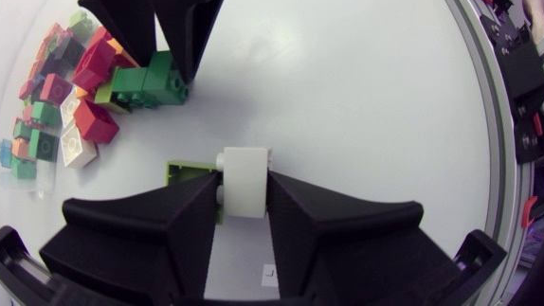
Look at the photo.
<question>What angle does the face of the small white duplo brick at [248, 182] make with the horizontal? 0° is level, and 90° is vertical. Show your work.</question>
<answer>Normal (right, down, forward): x=0.02, y=0.08, z=-1.00
Up: x=-0.04, y=-0.13, z=-0.99
Result: 12 degrees</answer>
